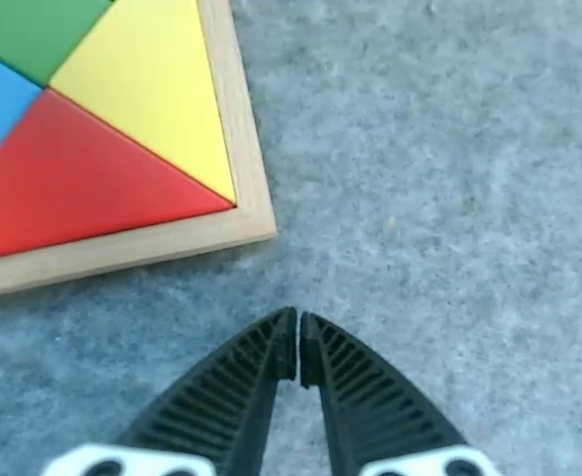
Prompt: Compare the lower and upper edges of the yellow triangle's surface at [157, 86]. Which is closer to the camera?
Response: Lower.

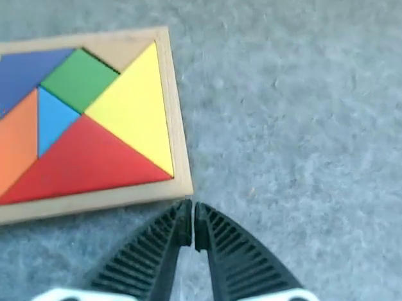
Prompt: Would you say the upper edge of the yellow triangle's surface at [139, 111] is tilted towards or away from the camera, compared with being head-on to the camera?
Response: Away.

